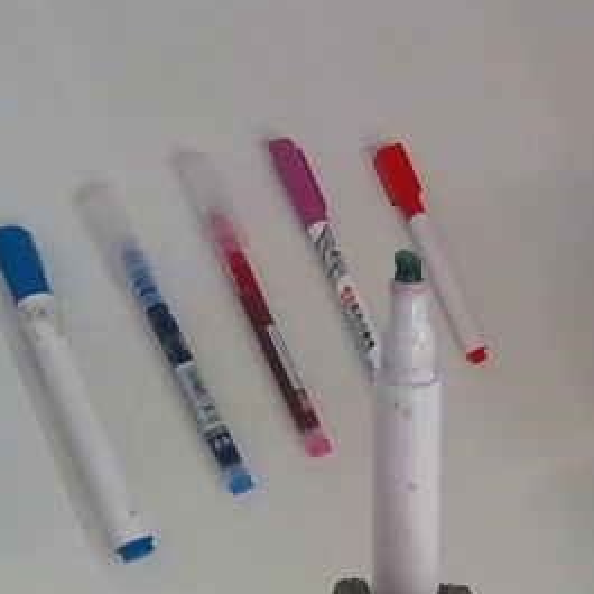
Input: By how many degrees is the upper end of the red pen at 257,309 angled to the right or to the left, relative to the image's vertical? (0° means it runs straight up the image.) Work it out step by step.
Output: Ends: upper 187,150; lower 321,456
Result: to the left by 24°
